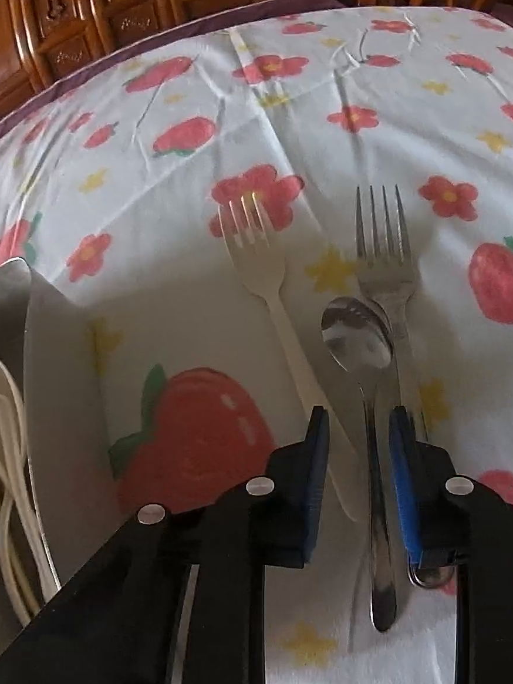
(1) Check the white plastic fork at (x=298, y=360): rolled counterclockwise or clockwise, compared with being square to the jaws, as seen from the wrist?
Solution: counterclockwise
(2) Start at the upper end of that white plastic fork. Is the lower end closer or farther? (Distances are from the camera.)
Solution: closer
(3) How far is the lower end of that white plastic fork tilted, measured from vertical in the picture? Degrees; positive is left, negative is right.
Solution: -23
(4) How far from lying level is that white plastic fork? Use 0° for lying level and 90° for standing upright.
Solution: 0°
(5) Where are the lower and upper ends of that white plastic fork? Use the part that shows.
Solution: (x=370, y=517) and (x=236, y=199)
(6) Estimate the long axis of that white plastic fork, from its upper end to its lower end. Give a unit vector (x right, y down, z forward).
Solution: (0.31, 0.85, -0.43)
